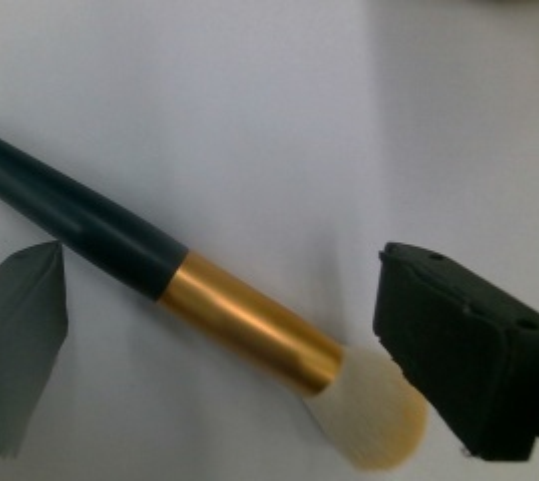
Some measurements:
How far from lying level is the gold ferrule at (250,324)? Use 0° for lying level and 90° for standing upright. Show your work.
Ends: left (174,274); right (333,378)
Axis, right to left (right, down, forward): [-0.83, -0.55, -0.13]
Up: [0.21, 0.09, -0.97]
Result: 6 degrees
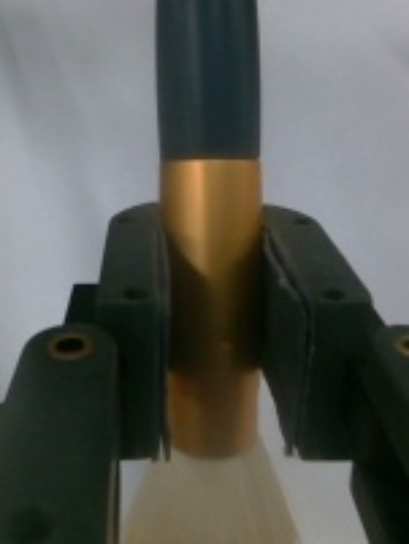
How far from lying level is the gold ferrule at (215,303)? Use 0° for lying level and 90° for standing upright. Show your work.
Ends: upper (213,160); lower (216,455)
Axis, lower to upper (right, down, forward): [-0.01, -0.95, -0.31]
Up: [-0.07, -0.56, -0.83]
Result: 52 degrees
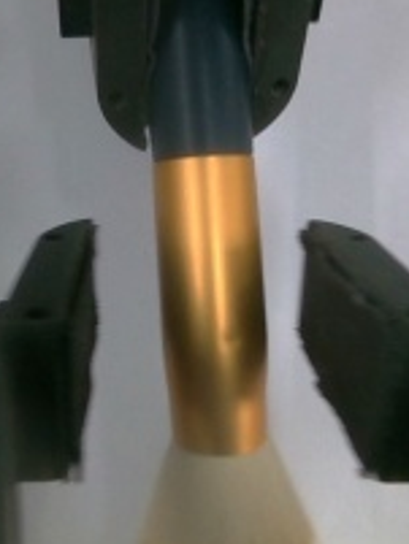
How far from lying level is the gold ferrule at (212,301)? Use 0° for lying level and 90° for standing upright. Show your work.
Ends: lower (225,454); upper (199,156)
Axis, upper to lower (right, down, forward): [0.08, 0.99, 0.15]
Up: [0.06, -0.04, -1.00]
Result: 11 degrees
